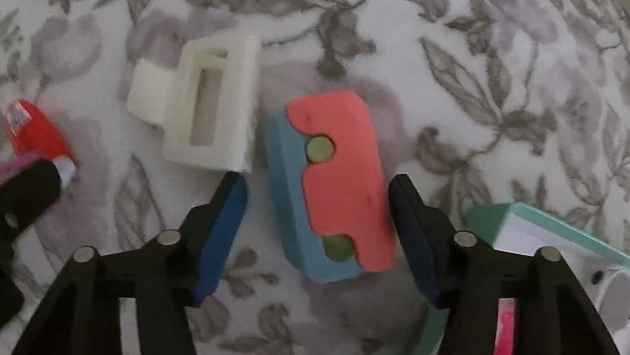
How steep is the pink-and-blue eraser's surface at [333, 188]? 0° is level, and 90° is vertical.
1°

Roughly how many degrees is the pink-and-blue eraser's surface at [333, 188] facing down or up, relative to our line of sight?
2° up

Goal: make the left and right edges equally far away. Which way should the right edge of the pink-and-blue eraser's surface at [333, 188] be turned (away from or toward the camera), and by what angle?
Turn it 8° toward the camera

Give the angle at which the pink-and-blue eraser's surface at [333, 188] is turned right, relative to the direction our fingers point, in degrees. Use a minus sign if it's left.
5

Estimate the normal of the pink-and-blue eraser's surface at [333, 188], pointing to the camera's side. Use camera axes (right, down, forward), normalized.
(0.07, -0.07, -0.99)

